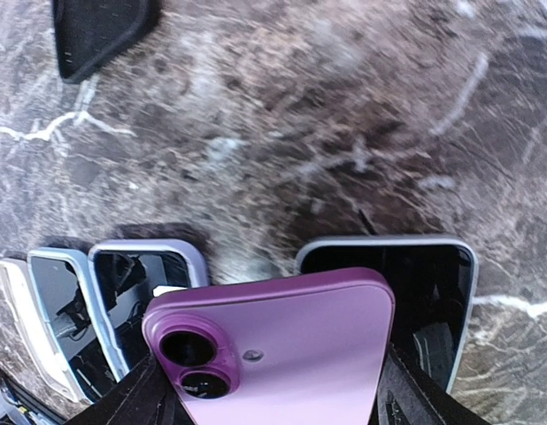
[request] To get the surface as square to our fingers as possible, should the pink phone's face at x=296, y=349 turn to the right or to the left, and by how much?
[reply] Turn it 2° left
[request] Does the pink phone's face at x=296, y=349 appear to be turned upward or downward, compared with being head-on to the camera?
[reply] Down
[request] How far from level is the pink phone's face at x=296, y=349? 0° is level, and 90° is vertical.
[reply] 19°
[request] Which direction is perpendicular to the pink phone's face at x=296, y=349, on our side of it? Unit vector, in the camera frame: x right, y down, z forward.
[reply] [0.03, 0.29, -0.96]
